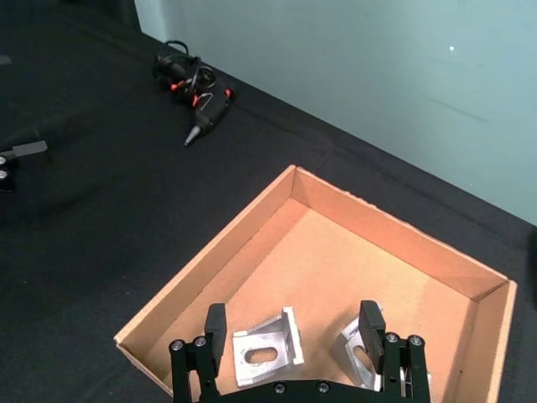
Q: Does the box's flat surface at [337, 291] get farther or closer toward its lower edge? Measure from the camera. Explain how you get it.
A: Normal (right, down, forward): x=0.10, y=-0.66, z=-0.75
Result: closer
